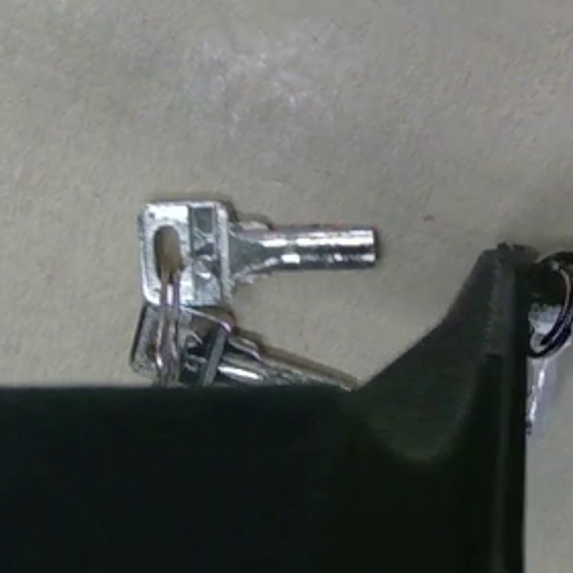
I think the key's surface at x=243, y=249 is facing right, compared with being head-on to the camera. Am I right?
No.

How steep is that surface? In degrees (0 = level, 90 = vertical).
4 degrees.

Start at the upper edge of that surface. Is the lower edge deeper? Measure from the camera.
Yes.

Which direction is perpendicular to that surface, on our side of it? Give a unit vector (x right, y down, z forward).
[-0.28, 0.42, -0.86]

